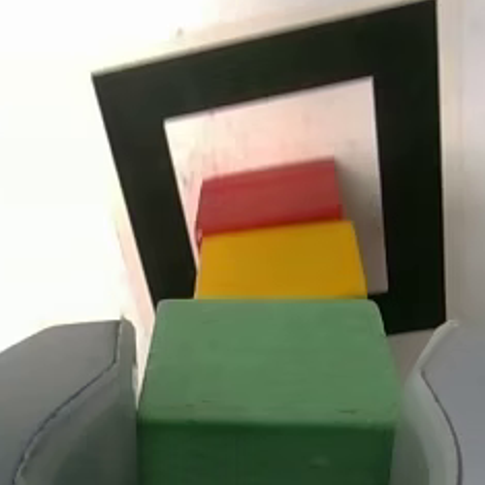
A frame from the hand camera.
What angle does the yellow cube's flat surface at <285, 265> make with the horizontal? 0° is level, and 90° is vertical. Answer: 90 degrees
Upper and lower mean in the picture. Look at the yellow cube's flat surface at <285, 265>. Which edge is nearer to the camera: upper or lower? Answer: The lower edge
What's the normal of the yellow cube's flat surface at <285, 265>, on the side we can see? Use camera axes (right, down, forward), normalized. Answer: (-0.12, -0.89, -0.44)
